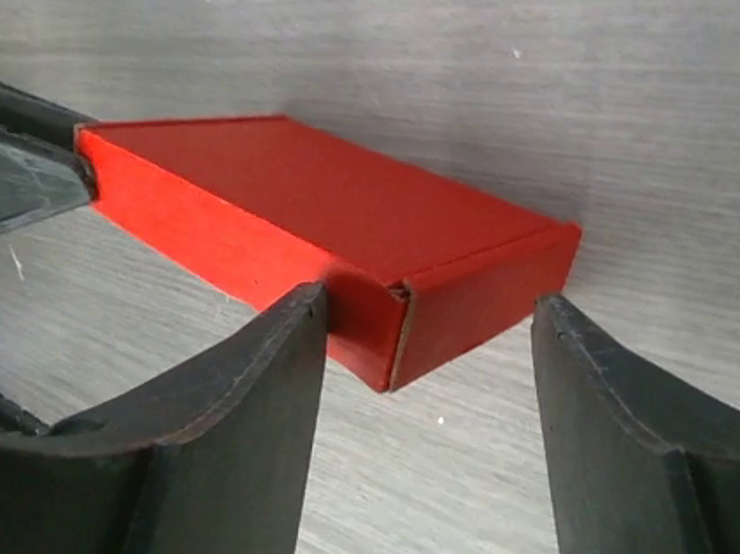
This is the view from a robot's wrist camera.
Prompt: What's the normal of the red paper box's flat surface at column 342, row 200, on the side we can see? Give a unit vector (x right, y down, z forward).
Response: [0.14, -0.90, -0.42]

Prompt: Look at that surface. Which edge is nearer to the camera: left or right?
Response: The left edge

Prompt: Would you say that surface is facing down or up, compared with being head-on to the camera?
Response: Up

